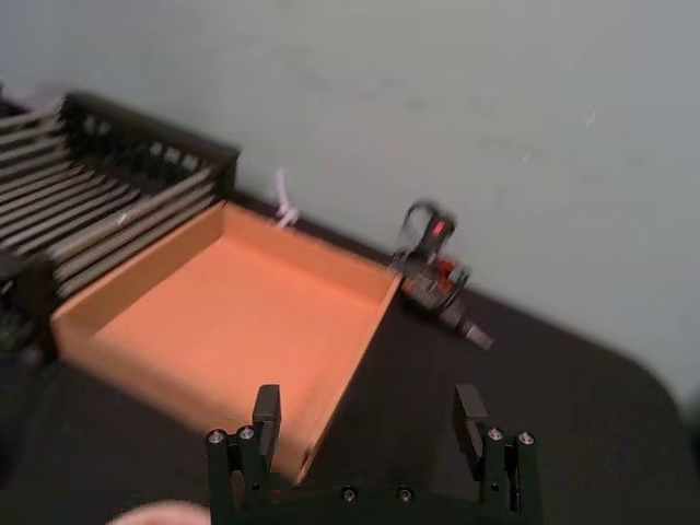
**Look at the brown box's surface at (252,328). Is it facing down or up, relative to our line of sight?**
Up

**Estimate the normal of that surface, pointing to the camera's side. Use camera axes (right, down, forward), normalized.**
[0.21, -0.79, -0.58]

